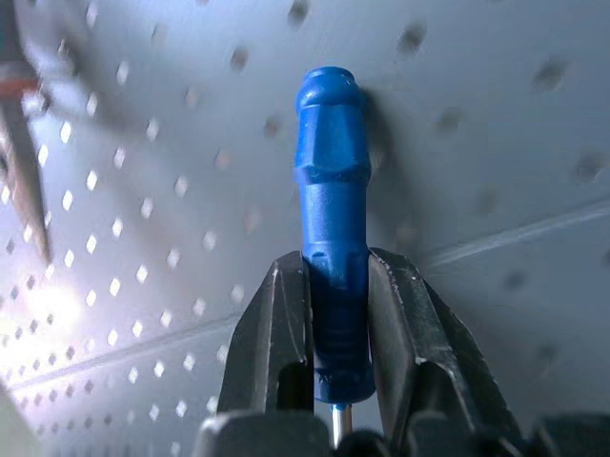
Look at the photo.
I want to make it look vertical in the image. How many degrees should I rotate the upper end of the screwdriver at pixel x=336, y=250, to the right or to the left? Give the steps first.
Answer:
Ends: upper x=327, y=66; lower x=345, y=444
Result: turn it to the right by 3°
